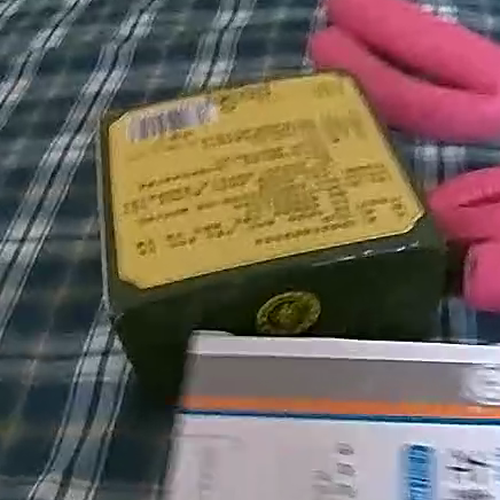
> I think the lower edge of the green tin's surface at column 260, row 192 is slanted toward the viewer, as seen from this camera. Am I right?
Yes.
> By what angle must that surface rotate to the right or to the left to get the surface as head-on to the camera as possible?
Turn it right by 8°.
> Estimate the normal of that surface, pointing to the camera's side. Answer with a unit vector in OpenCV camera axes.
(-0.11, -0.68, -0.73)
